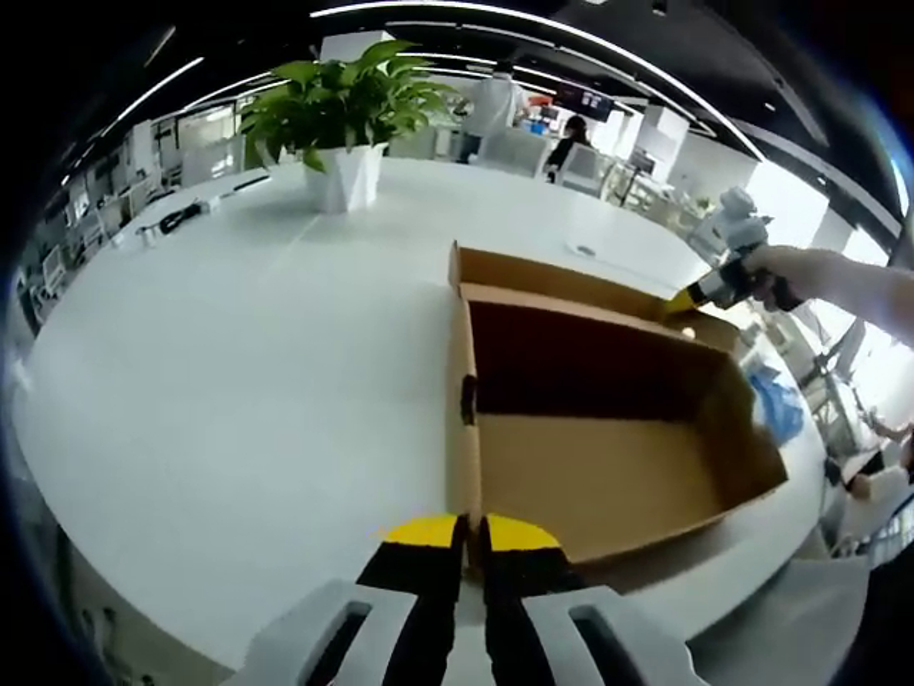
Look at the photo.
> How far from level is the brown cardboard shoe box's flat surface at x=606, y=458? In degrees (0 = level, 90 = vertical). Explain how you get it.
Normal (right, down, forward): x=0.14, y=-0.69, z=-0.71
Up: x=0.15, y=-0.70, z=-0.70
Result: 1°
